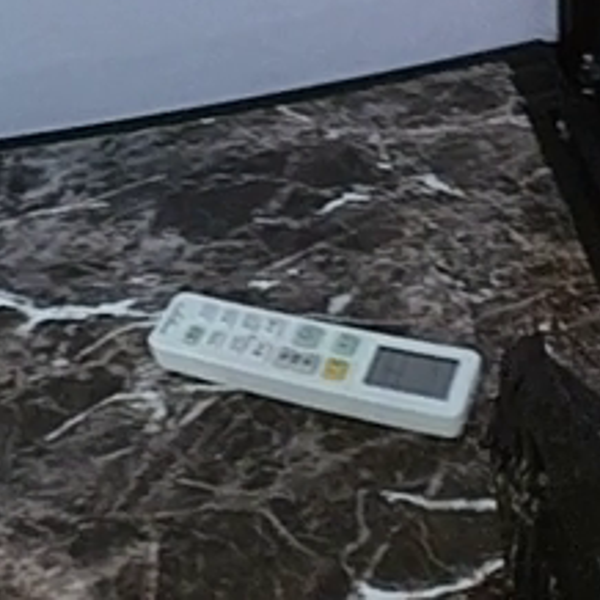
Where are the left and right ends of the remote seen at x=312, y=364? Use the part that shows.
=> x=153, y=324 and x=472, y=398
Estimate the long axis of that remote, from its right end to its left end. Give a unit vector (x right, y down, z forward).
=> x=-0.93, y=-0.21, z=0.31
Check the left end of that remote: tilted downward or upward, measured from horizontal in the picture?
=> Up.
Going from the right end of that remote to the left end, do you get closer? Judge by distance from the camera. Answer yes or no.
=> No.
